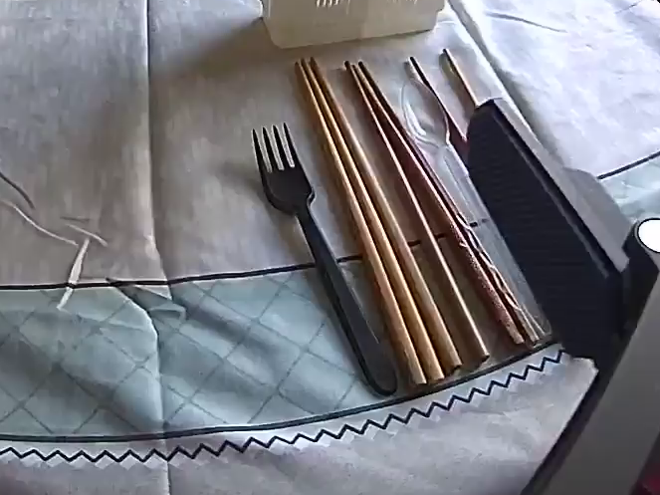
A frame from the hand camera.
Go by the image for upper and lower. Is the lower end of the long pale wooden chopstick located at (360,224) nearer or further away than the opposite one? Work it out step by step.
Ends: lower (418,385); upper (299,61)
Axis, upper to lower (right, down, forward): [0.26, 0.82, -0.52]
Result: nearer
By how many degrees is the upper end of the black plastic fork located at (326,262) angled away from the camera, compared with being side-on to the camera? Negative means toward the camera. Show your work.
Ends: upper (261,128); lower (391,394)
Axis, lower to upper (right, down, forward): [-0.39, -0.80, 0.46]
Result: 28
